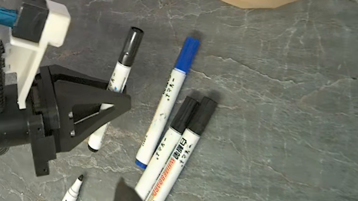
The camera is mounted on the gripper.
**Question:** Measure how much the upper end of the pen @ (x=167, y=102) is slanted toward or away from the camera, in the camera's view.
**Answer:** toward the camera by 3 degrees

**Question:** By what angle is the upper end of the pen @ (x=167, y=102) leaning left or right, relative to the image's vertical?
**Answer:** right by 23 degrees

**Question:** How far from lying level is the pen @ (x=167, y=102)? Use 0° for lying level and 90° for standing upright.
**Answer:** 1 degree

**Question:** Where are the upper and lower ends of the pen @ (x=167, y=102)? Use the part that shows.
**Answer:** (x=194, y=38) and (x=139, y=167)

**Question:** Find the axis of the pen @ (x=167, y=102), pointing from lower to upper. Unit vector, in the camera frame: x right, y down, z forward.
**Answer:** x=0.41, y=-0.91, z=-0.03

